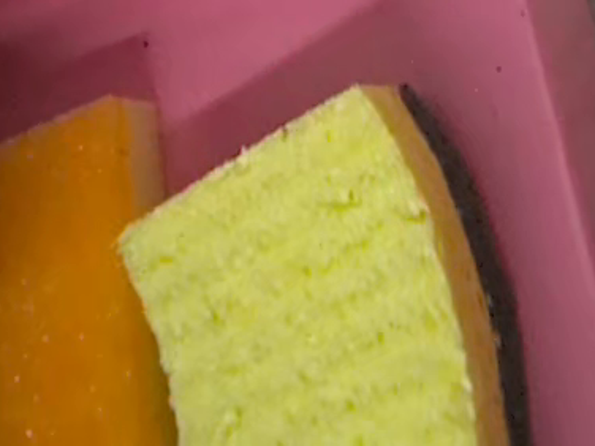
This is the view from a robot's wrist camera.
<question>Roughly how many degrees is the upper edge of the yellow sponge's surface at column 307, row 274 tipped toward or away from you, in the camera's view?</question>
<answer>2° toward</answer>
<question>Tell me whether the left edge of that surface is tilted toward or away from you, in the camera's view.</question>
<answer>away</answer>
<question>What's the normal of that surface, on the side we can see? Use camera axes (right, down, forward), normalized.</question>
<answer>x=-0.48, y=0.01, z=-0.88</answer>
